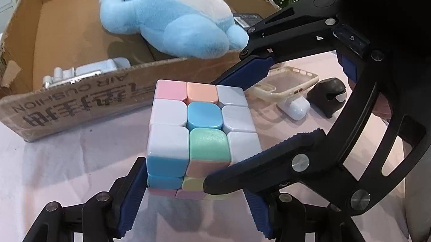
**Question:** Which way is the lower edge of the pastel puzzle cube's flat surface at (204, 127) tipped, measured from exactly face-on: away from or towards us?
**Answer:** towards us

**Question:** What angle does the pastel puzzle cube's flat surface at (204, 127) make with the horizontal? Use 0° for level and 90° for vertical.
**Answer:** 4 deg

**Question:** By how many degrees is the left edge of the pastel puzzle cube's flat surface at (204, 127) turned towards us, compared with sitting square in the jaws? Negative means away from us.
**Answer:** 7

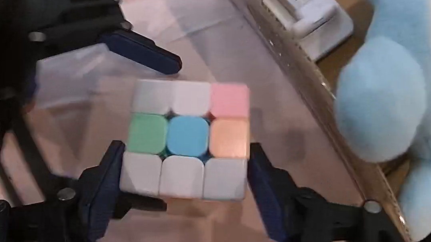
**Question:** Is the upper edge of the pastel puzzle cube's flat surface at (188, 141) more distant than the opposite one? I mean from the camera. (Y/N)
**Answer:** Y

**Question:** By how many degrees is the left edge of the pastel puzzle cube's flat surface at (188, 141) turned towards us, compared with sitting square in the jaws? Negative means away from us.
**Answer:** -4

